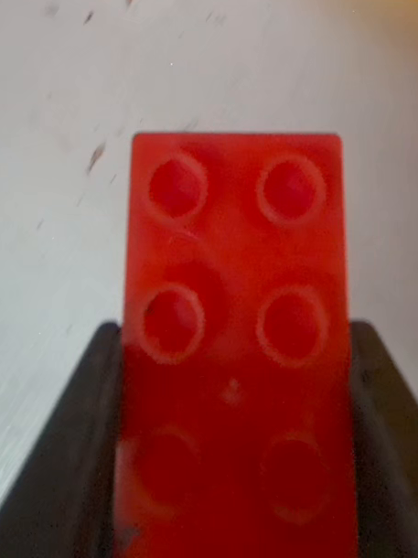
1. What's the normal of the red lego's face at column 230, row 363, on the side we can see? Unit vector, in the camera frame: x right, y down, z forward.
(-0.10, 0.08, -0.99)
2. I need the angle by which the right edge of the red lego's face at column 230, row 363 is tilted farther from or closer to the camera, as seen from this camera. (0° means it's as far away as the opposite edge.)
4 degrees closer
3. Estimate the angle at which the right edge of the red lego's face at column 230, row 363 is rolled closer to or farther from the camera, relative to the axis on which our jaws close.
5 degrees closer
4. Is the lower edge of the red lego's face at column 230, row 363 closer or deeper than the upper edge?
Deeper
